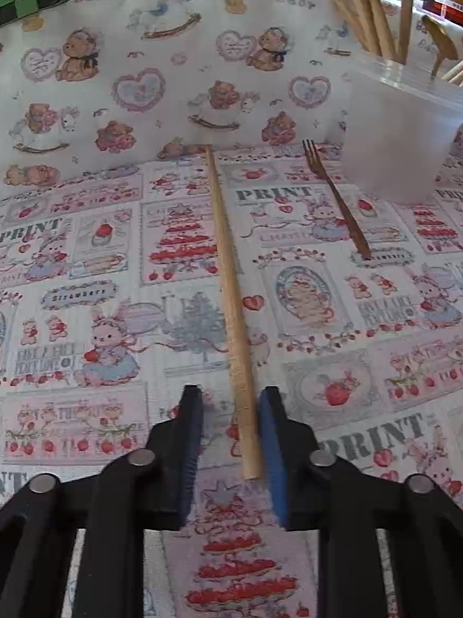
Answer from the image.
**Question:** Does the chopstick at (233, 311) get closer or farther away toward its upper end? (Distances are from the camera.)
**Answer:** farther away

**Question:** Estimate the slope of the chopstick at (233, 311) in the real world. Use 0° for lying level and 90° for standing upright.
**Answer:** 0 degrees

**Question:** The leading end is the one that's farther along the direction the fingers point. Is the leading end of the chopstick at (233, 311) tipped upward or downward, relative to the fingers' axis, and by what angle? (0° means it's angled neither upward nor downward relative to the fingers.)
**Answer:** 40 degrees up

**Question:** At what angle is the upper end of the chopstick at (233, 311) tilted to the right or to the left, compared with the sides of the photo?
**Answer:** 8 degrees left

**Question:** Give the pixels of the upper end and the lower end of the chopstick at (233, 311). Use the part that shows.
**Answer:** (210, 144) and (254, 478)

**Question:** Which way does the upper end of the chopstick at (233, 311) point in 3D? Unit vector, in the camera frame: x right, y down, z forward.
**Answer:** (-0.11, -0.81, 0.57)

